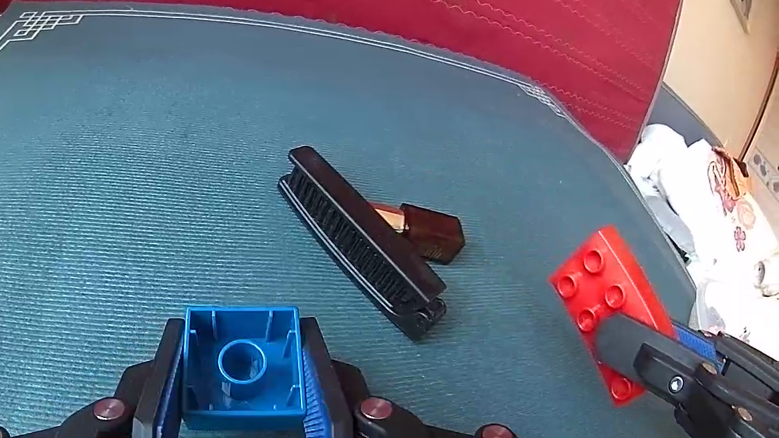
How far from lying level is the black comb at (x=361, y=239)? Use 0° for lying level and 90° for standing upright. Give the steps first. Ends: lower (x=436, y=323); upper (x=283, y=157)
Axis, upper to lower (right, down, forward): (0.69, 0.70, -0.20)
Up: (0.40, -0.69, -0.60)
Result: 5 degrees
